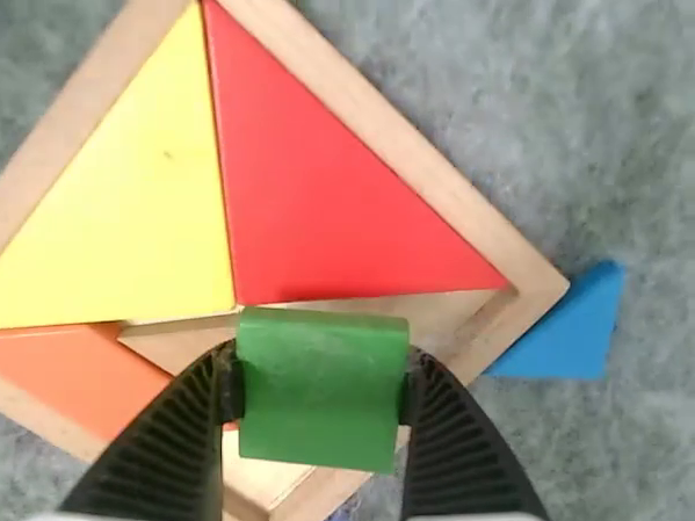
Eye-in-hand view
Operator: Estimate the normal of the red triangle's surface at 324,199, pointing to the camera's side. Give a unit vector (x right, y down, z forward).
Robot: [0.14, 0.27, -0.95]
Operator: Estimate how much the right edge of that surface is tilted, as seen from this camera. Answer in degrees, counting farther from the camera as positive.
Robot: 5
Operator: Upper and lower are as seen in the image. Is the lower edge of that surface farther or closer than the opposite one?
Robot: farther
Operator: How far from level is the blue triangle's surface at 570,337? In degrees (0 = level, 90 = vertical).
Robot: 1 degree
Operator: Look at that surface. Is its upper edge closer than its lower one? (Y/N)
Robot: Y
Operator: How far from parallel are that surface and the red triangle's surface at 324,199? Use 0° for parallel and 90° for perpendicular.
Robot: 1 degree
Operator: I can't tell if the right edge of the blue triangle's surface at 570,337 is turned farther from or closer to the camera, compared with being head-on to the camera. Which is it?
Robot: farther
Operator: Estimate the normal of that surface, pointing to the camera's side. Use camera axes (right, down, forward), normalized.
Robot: [0.12, 0.26, -0.96]
